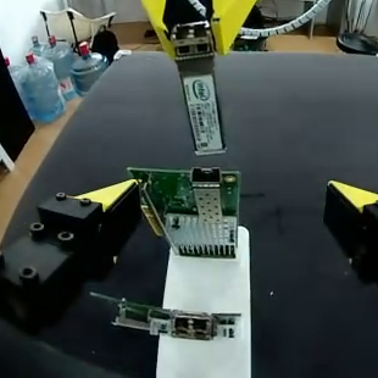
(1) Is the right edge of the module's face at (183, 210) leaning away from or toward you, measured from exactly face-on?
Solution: toward
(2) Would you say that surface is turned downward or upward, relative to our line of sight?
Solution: down
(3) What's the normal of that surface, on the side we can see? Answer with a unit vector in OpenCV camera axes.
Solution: x=-0.12, y=0.76, z=-0.64
